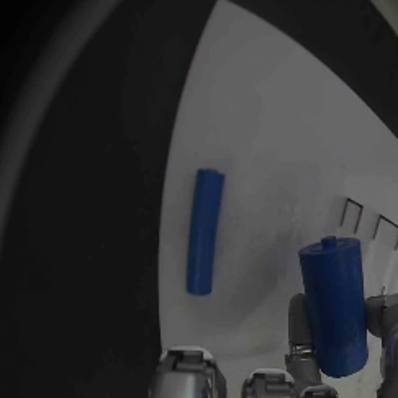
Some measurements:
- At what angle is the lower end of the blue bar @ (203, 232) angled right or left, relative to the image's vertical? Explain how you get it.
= Ends: lower (199, 295); upper (211, 169)
Result: left by 6°
